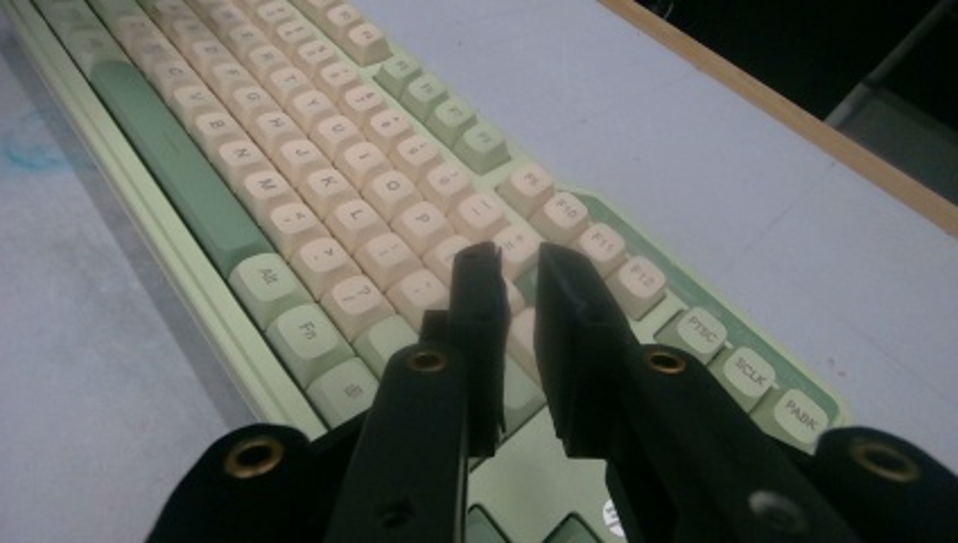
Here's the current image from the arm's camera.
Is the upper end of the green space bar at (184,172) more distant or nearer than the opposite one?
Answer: More distant.
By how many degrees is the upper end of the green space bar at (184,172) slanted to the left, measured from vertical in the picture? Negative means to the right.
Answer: 36
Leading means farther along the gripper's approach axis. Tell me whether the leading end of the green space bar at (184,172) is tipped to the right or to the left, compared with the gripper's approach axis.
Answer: Left.
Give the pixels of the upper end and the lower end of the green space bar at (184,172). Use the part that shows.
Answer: (104,62) and (249,264)
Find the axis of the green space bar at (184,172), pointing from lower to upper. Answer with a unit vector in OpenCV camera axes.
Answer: x=-0.65, y=-0.68, z=0.35
